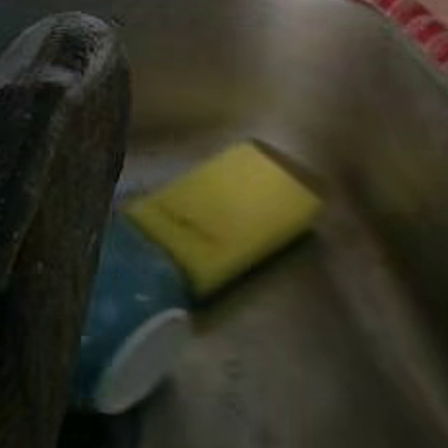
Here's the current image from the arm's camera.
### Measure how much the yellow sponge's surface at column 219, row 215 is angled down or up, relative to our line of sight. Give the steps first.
Normal (right, down, forward): x=0.10, y=-0.64, z=-0.77
Result: 40° up

